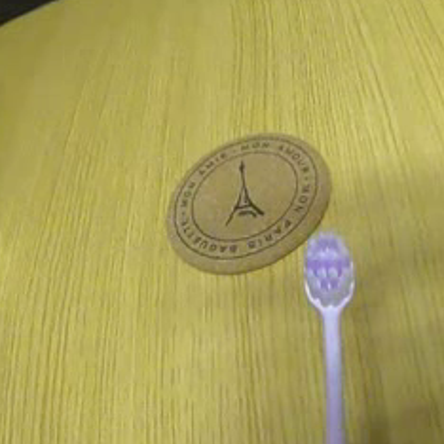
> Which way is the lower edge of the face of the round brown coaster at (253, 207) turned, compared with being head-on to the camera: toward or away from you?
Toward
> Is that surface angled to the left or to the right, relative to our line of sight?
Left
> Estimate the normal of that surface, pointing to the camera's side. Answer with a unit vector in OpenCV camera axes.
[-0.39, -0.55, -0.74]
